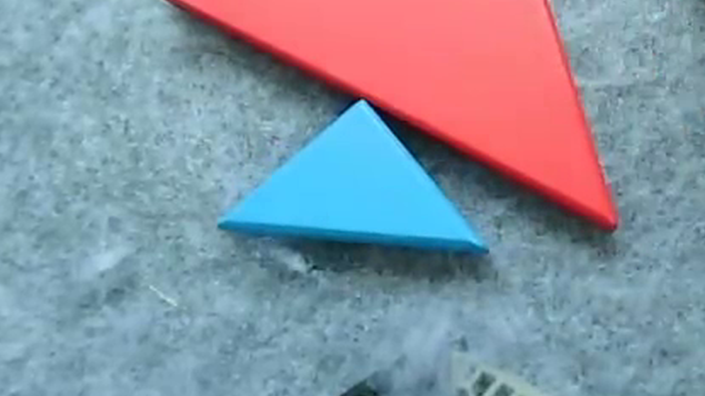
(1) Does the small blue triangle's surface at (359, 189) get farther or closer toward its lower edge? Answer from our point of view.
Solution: Closer
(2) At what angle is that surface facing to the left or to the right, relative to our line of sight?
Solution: 16° to the left
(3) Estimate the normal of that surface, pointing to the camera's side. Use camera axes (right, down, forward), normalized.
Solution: (-0.28, -0.15, -0.95)
